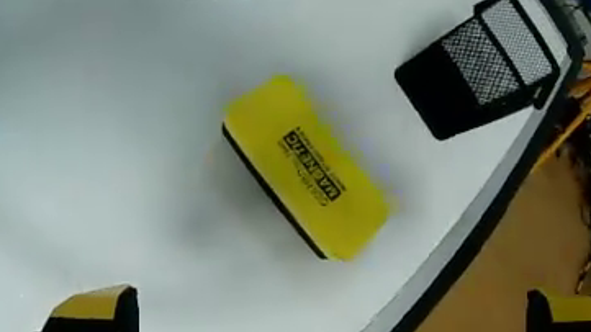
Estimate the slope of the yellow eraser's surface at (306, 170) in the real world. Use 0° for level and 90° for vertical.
1 deg
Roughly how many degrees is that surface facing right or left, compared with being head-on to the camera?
20 deg right
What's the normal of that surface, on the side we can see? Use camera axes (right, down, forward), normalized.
x=0.31, y=-0.20, z=-0.93
